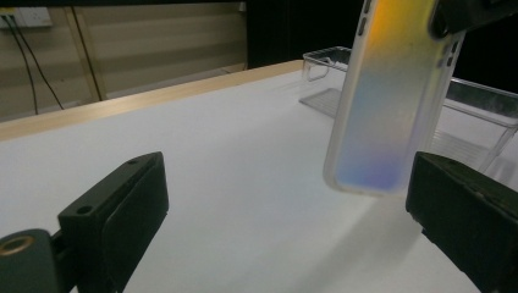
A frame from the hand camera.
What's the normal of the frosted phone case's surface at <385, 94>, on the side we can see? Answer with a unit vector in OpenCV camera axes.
[0.19, 0.12, -0.97]
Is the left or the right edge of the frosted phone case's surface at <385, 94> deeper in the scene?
Right.
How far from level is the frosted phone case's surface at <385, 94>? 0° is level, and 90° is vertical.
62 degrees.
